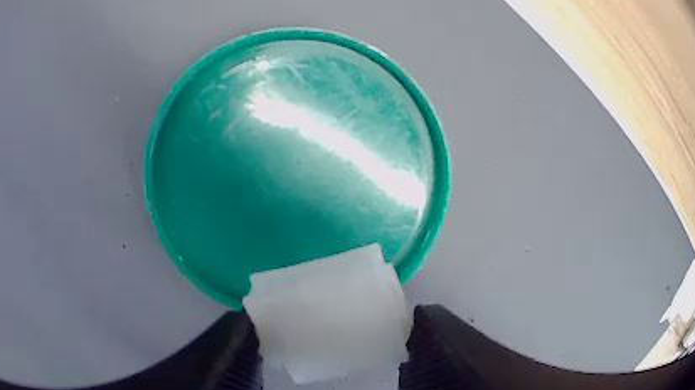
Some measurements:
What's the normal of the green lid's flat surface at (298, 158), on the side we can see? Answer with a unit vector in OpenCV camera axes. [0.10, 0.19, -0.98]
